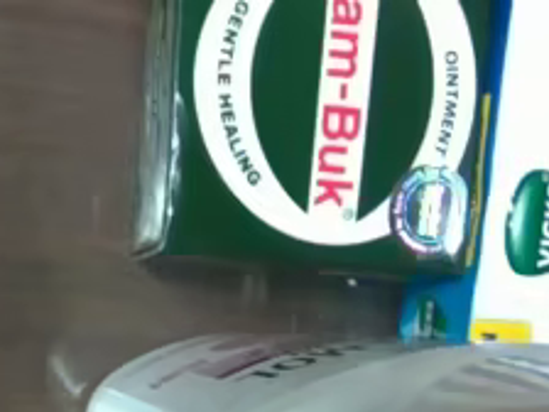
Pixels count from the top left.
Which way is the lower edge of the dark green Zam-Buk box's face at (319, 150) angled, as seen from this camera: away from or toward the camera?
toward
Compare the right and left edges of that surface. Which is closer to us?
left
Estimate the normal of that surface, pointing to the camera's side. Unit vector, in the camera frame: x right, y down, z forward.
x=0.31, y=-0.13, z=-0.94
